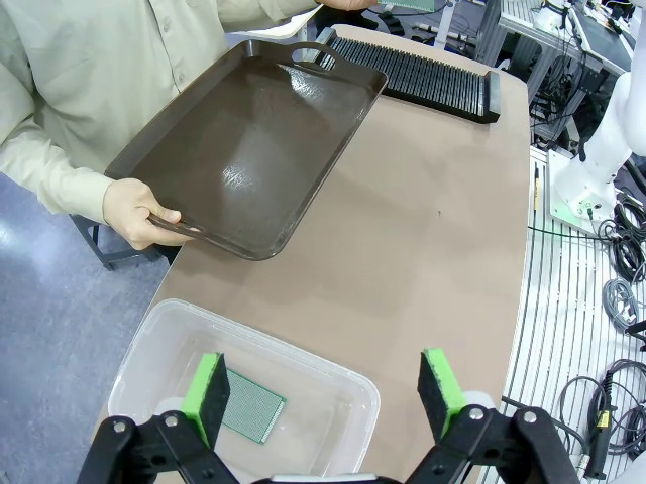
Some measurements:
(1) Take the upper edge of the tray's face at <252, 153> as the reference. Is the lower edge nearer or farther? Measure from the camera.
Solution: nearer
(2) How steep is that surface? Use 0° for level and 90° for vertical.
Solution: 2 degrees
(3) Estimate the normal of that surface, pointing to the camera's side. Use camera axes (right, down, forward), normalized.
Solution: x=0.01, y=-0.48, z=-0.88
